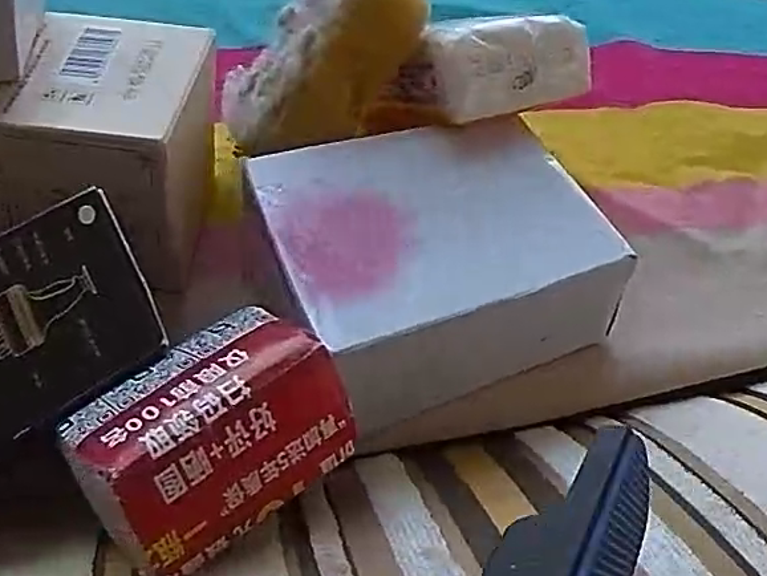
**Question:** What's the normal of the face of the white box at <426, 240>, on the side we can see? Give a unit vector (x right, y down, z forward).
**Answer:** x=0.09, y=-0.65, z=-0.75

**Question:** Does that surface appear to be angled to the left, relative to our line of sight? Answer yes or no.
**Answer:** No

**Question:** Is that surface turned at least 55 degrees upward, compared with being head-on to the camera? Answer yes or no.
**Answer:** No

